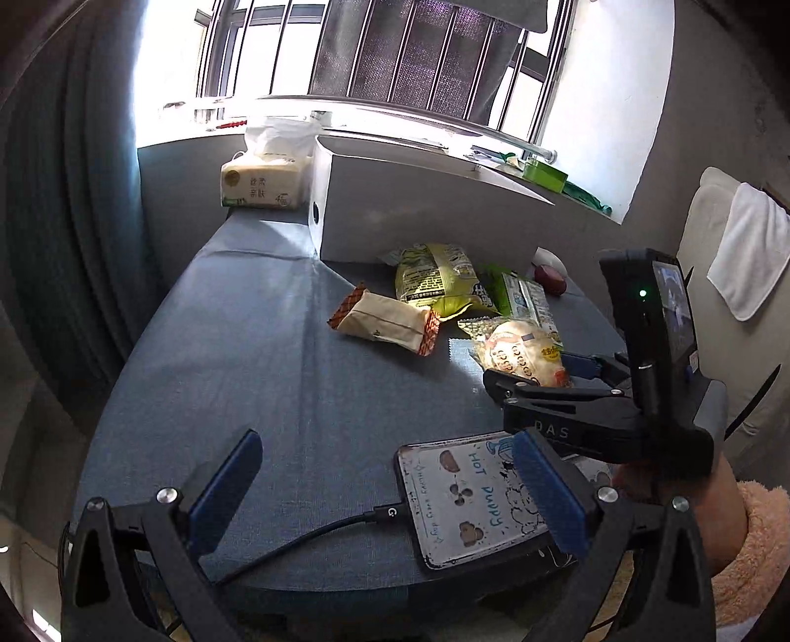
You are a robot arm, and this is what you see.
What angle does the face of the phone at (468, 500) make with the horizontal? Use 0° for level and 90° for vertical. 0°.
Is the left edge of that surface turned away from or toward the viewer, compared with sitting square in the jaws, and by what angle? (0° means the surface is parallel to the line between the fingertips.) 10° toward the viewer.
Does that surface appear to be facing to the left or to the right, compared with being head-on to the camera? To the right.
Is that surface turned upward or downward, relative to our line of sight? Upward.
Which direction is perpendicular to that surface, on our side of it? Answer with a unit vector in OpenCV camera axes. [0.20, -0.77, -0.61]
